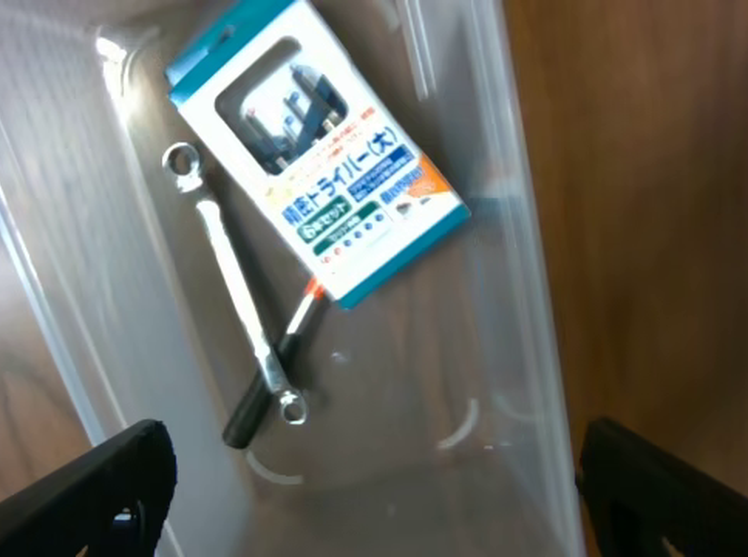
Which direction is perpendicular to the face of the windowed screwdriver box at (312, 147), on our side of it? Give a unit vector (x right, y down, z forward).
x=-0.06, y=0.25, z=-0.97
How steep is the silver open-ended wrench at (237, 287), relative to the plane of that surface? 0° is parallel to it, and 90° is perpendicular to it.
2 degrees
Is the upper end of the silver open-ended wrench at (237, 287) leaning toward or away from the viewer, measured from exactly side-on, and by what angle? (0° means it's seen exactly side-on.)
7 degrees toward the viewer
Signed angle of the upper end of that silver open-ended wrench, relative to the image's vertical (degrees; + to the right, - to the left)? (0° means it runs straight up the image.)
-22
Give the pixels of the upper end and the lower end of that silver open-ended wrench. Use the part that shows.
(180, 142) and (293, 427)
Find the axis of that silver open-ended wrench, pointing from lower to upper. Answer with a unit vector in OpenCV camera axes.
x=-0.32, y=-0.93, z=-0.18
